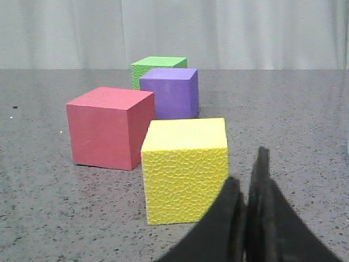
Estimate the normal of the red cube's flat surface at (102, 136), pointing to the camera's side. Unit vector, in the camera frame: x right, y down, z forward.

[-0.36, 0.36, -0.86]

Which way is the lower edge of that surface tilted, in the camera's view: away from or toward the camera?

Away

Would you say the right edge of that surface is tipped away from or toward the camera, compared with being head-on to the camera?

Toward

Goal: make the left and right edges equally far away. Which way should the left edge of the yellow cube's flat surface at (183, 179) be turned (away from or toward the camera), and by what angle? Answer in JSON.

{"turn": "toward", "degrees": 3}

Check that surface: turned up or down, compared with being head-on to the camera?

Down

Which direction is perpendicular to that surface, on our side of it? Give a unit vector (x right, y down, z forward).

[-0.07, 0.36, -0.93]

